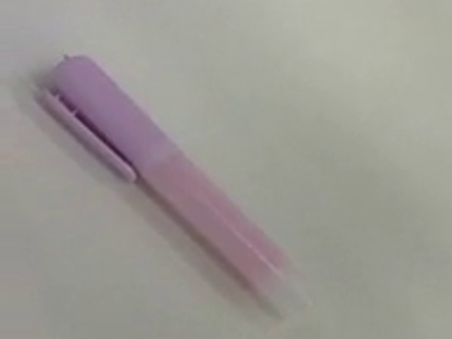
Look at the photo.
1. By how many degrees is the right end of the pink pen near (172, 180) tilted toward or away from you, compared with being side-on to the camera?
0°.
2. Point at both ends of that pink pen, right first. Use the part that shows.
(281, 283) and (51, 67)
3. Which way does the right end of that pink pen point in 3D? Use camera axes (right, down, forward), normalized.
[0.67, 0.74, 0.03]
